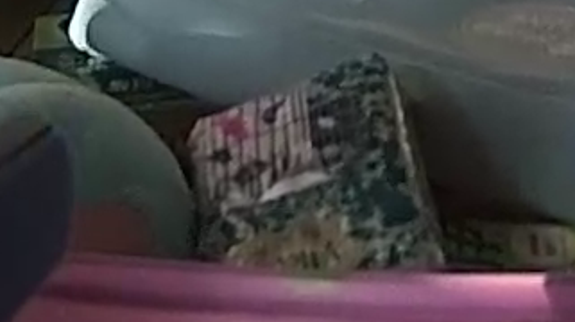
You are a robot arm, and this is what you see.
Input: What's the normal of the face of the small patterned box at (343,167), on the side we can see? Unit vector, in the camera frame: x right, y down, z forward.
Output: x=-0.39, y=-0.66, z=-0.65
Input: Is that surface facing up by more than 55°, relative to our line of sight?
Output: No.
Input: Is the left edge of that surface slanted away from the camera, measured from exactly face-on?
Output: Yes.
